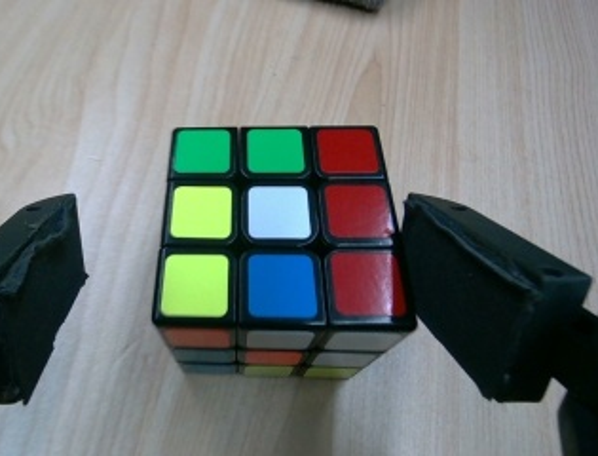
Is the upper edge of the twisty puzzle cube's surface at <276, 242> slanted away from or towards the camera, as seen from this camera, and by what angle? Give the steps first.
Normal (right, down, forward): x=0.15, y=-0.48, z=-0.86
Result: 27 degrees away
